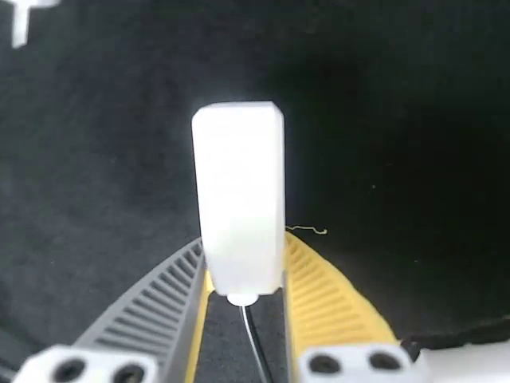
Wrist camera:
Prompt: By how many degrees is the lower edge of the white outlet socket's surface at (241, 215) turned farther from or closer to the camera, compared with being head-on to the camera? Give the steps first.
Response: Normal (right, down, forward): x=-0.02, y=0.32, z=-0.95
Result: Farther by 22°.

